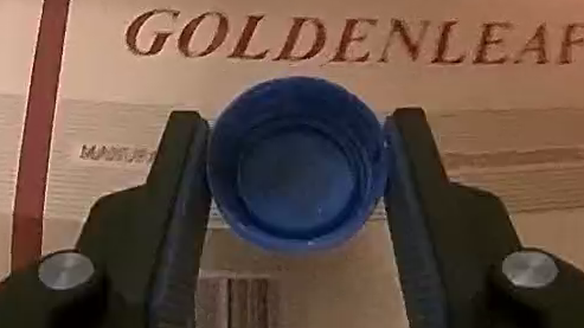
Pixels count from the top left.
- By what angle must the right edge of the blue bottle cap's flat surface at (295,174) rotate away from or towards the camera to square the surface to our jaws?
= Turn it away from the camera by 3 degrees
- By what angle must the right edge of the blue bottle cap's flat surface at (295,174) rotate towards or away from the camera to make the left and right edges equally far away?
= Turn it away from the camera by 3 degrees
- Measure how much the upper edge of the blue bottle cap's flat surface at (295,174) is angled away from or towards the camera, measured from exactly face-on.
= Towards the camera by 5 degrees
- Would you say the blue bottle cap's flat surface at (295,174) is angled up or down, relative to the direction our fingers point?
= Up
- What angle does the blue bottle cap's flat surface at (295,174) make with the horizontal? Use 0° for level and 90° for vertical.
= 19 degrees
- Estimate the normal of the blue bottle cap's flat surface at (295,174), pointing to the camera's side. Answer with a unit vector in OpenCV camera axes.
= (-0.06, 0.07, -1.00)
